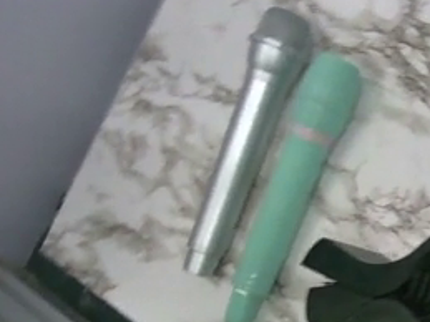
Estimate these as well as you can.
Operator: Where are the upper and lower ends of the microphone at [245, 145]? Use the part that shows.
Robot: [293, 13] and [198, 275]
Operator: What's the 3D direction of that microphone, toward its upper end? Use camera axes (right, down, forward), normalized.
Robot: x=0.34, y=-0.94, z=-0.08
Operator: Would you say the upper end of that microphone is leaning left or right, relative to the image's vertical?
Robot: right
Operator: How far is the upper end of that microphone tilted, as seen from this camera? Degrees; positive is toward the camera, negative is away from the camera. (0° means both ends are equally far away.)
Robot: 3
